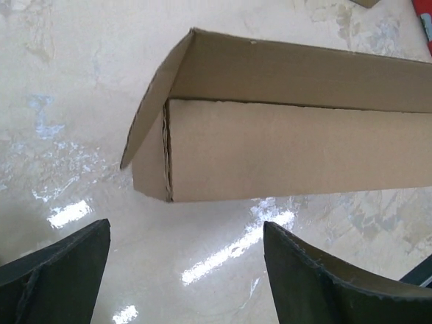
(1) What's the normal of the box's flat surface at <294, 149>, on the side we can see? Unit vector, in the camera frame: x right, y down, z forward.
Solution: [0.34, -0.13, -0.93]
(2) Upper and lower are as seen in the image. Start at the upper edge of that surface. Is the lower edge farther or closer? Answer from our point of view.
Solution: closer
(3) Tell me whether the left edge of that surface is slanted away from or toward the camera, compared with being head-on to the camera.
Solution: toward
